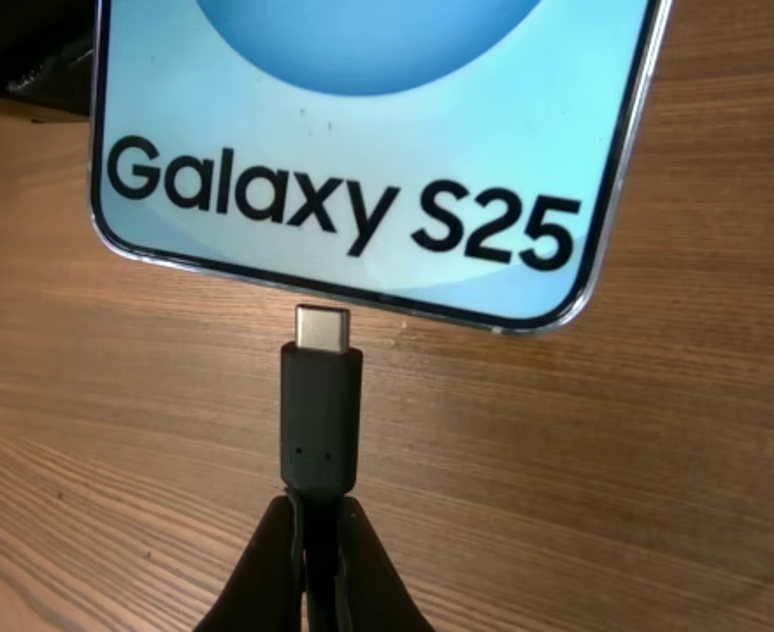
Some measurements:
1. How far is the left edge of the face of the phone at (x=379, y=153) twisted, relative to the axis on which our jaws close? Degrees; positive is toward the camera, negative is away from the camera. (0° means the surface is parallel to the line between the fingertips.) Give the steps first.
Normal (right, down, forward): x=-0.14, y=0.11, z=-0.98
Line between the fingertips: x=0.99, y=0.01, z=0.12
Result: -15
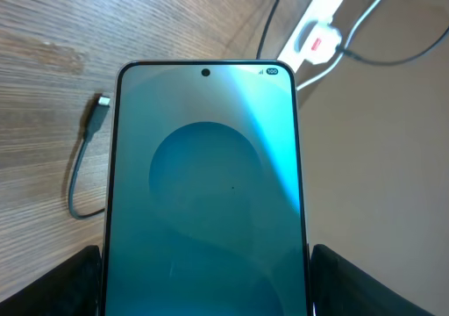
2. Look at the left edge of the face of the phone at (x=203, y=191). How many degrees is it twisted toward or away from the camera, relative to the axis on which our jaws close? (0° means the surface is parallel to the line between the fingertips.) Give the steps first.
Normal (right, down, forward): x=0.09, y=-0.16, z=-0.98
Line between the fingertips: x=1.00, y=0.01, z=0.06
Result: 1 degree toward
